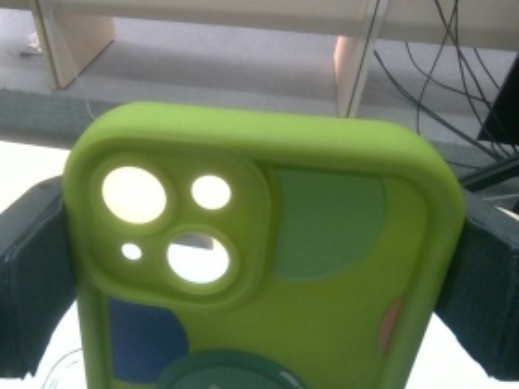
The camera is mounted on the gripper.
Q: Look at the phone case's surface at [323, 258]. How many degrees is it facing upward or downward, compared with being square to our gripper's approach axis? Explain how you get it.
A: Normal (right, down, forward): [0.03, 0.37, -0.93]
Fingers: [-0.13, -0.37, 0.92]
Result: 0°
